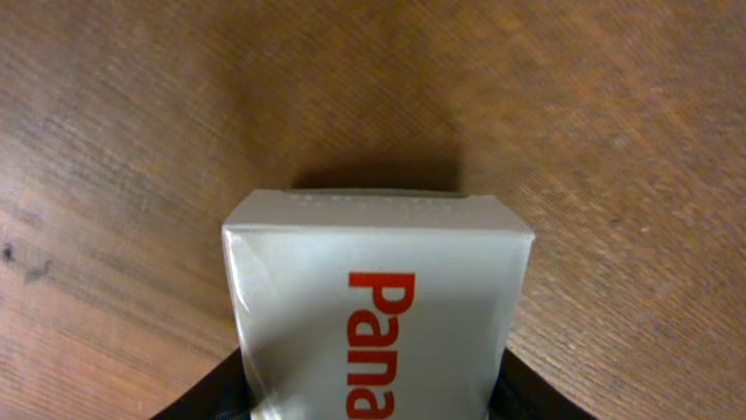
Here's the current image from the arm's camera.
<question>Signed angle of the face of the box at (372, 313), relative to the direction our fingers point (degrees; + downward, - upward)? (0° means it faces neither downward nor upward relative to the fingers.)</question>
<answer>-7</answer>
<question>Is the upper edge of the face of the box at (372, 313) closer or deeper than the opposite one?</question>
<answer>closer</answer>
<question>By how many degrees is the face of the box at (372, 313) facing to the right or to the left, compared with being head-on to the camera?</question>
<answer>right by 1°</answer>
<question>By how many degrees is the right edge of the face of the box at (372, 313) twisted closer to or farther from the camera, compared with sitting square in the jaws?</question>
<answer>farther by 1°</answer>
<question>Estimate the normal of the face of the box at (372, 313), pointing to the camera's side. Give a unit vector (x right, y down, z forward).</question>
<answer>(0.02, 0.33, -0.94)</answer>
